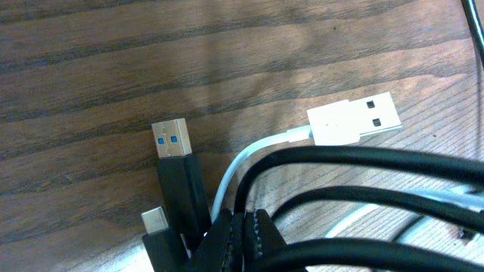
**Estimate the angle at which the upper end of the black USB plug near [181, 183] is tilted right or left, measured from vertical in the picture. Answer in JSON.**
{"direction": "left", "degrees": 13}

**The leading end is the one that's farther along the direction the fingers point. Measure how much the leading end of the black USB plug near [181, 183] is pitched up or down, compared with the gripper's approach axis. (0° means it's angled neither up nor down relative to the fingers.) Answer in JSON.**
{"direction": "up", "degrees": 64}

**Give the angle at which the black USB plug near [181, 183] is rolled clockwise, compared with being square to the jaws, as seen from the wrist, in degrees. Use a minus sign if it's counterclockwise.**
-15

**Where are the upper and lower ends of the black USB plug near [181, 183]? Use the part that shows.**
[166, 121] and [197, 249]

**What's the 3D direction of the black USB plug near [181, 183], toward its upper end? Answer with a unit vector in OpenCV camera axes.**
[-0.23, -0.97, 0.00]

